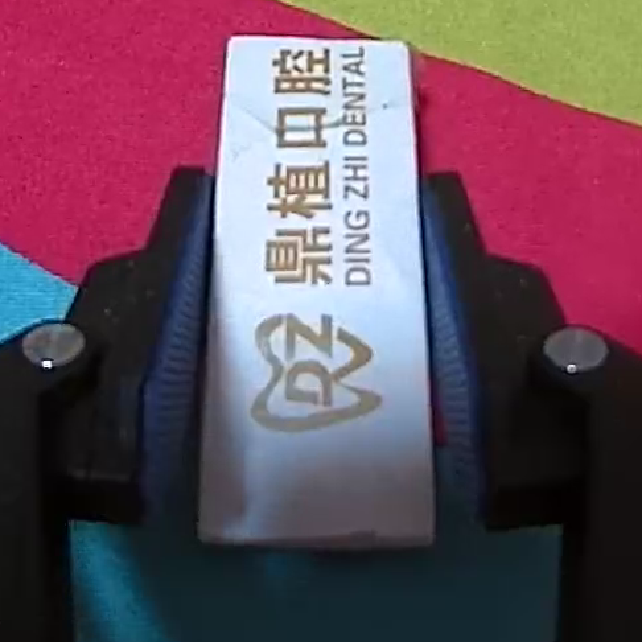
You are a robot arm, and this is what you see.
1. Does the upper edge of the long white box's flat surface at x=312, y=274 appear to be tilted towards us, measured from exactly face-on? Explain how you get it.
Normal (right, down, forward): (0.02, -0.25, -0.97)
Result: No
